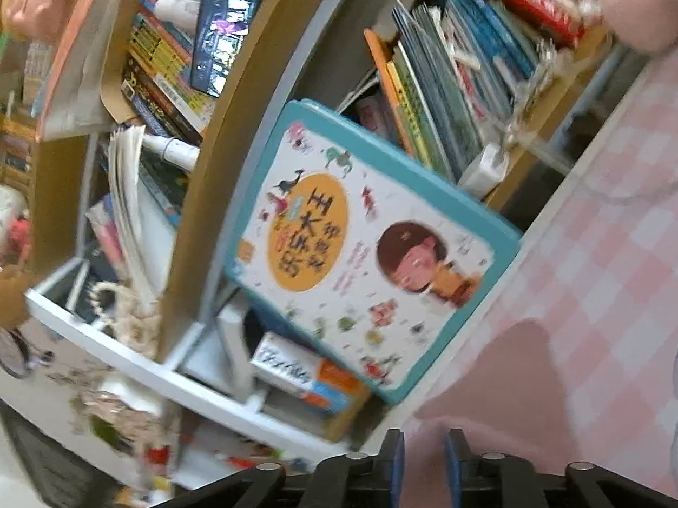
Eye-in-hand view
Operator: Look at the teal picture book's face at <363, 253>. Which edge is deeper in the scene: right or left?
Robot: the left edge
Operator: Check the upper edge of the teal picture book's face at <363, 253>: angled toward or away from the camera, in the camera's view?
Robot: toward the camera
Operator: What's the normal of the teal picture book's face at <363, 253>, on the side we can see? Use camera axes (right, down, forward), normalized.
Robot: (-0.47, 0.24, -0.85)
